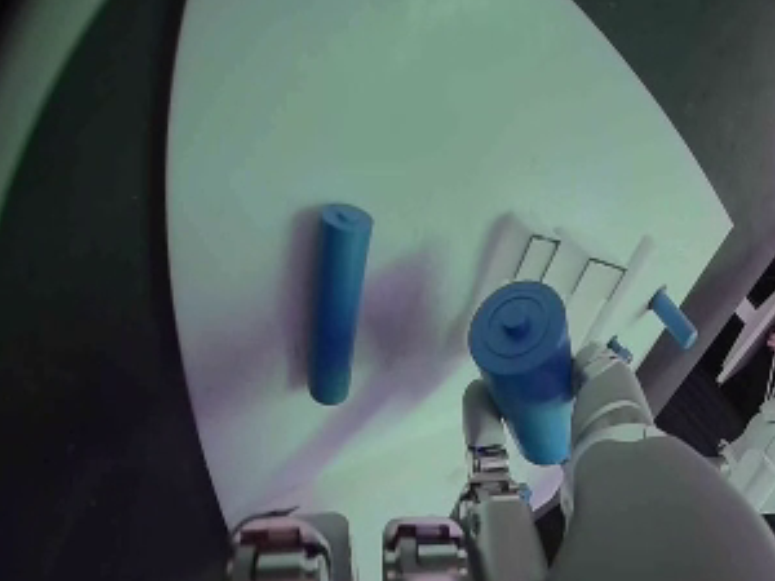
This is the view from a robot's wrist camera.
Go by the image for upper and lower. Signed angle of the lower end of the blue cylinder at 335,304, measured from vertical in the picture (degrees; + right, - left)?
-8
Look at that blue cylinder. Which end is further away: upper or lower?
The lower end
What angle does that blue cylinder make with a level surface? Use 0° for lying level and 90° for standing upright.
3°
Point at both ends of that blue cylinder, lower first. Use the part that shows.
326,403 and 352,205
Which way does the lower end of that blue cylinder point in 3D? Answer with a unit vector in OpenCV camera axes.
x=-0.22, y=0.83, z=0.51
